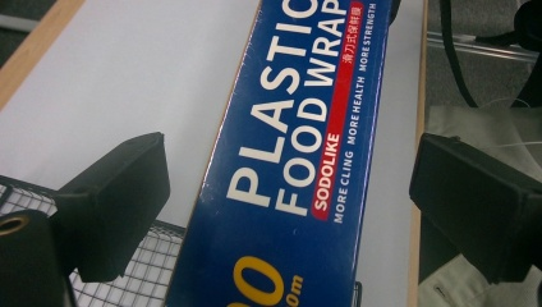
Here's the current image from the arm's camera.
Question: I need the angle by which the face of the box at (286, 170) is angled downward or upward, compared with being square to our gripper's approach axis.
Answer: up by 36 deg

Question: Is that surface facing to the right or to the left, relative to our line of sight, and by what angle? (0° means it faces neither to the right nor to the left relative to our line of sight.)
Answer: left by 3 deg

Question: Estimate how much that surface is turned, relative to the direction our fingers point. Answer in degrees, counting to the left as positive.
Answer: 7

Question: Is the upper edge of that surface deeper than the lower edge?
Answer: yes

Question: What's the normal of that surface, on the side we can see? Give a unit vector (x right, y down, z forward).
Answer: x=-0.10, y=-0.31, z=-0.94

